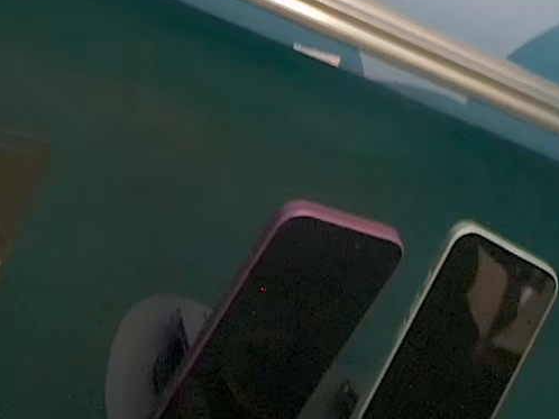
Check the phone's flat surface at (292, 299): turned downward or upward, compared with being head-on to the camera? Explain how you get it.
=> Normal (right, down, forward): (0.13, 0.64, -0.76)
Result: downward
